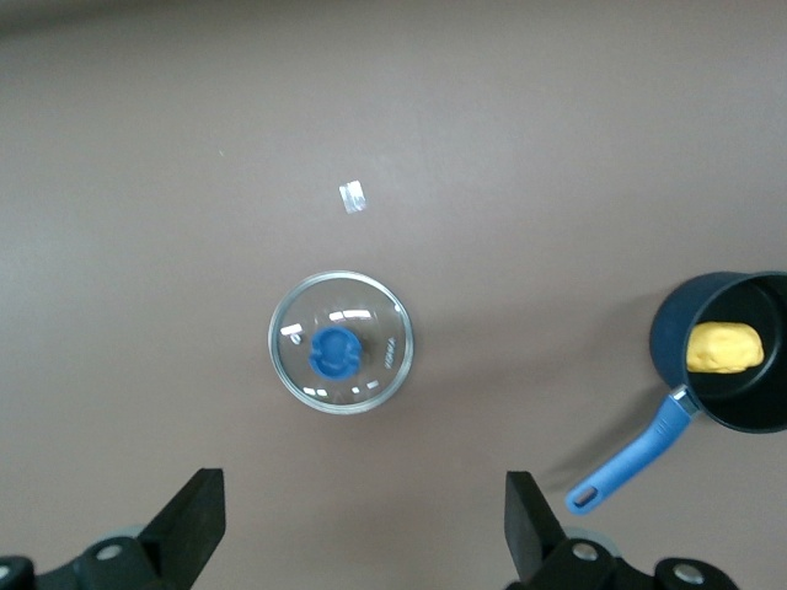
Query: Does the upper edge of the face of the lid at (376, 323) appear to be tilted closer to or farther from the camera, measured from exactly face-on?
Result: Closer to the camera.
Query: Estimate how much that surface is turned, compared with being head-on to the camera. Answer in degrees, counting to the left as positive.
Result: 4
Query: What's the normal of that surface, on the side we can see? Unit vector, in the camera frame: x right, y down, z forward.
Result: [-0.03, 0.12, -0.99]
